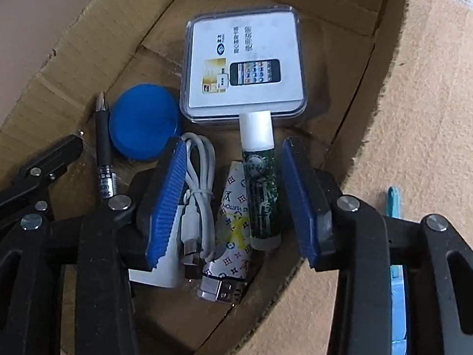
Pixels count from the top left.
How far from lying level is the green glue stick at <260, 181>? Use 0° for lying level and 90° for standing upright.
18 deg.
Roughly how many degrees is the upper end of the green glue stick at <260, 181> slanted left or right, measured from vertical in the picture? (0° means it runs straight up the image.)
6 deg left.
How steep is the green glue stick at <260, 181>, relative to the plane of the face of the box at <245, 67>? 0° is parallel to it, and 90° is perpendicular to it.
16 deg.
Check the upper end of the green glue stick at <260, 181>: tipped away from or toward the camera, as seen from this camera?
Toward.
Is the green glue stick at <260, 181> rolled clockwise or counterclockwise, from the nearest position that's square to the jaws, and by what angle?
7 deg counterclockwise.
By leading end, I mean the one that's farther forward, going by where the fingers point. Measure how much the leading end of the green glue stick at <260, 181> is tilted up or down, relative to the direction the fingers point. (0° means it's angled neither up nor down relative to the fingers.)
65 deg up.
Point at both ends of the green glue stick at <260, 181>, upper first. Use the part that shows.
<253, 112> and <267, 250>
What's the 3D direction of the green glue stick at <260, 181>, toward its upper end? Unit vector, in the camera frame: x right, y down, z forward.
x=-0.10, y=-0.98, z=-0.19
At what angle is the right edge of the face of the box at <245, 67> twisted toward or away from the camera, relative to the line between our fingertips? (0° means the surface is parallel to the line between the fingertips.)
12 deg toward.
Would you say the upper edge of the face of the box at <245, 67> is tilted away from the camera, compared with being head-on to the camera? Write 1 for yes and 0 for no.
1
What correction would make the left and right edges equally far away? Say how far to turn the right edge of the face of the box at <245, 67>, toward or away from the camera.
Turn it 11 deg away from the camera.
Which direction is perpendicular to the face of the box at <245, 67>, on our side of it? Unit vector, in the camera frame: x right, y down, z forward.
x=-0.19, y=-0.08, z=-0.98
